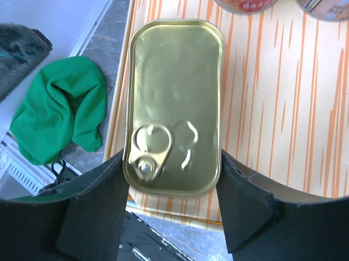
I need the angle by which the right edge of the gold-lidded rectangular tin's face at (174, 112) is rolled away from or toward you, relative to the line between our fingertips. 4° toward.
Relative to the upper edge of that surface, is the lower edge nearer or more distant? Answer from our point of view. Nearer.
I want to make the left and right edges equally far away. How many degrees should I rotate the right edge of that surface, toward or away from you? Turn it 4° away from me.
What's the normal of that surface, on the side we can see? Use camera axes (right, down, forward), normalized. x=-0.07, y=-0.11, z=-0.99
